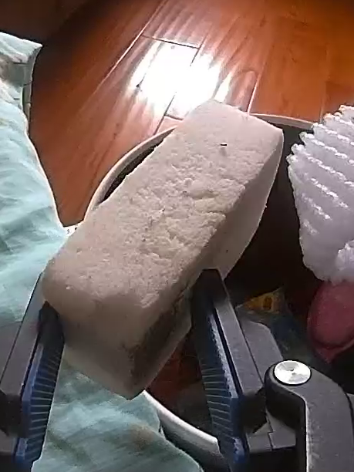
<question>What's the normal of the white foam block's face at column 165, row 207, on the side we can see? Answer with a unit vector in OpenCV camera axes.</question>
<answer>[0.12, -0.60, -0.79]</answer>
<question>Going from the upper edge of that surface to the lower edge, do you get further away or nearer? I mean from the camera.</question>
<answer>nearer</answer>
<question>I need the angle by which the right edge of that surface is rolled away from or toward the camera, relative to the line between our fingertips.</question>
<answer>away by 2°</answer>
